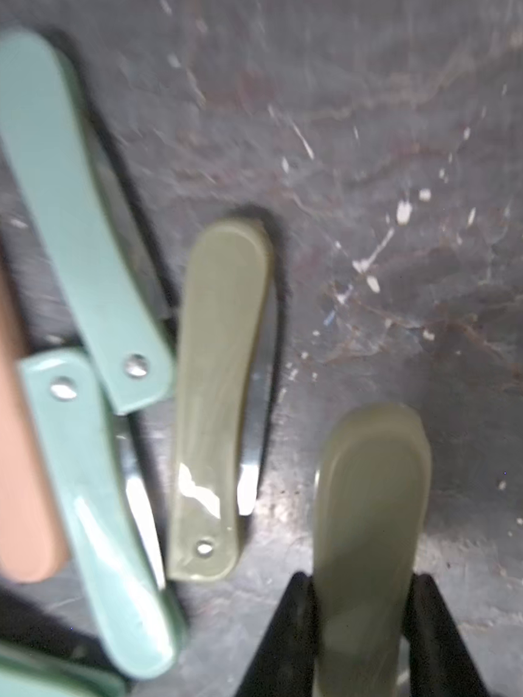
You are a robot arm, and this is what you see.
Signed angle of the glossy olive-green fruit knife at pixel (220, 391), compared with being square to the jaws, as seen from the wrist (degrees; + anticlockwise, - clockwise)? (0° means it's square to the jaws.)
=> -9
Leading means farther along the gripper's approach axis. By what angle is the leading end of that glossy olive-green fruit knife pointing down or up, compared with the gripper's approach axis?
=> Up by 71°
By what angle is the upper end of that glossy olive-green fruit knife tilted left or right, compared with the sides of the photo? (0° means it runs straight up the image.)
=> Right by 6°
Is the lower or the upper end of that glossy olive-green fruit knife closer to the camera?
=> The upper end
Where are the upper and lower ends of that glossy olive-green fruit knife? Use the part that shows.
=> (237, 217) and (202, 581)
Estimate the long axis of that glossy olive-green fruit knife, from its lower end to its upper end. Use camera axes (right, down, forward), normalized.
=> [0.11, -0.98, -0.14]
